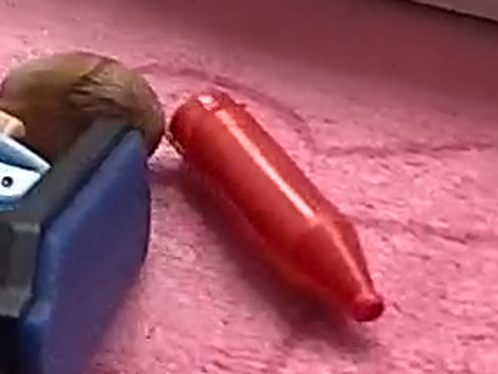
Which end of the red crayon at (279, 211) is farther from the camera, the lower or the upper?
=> Upper.
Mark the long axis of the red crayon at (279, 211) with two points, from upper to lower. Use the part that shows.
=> (184, 100) and (375, 319)
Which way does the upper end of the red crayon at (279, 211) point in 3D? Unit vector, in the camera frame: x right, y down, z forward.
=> x=-0.54, y=-0.63, z=0.56
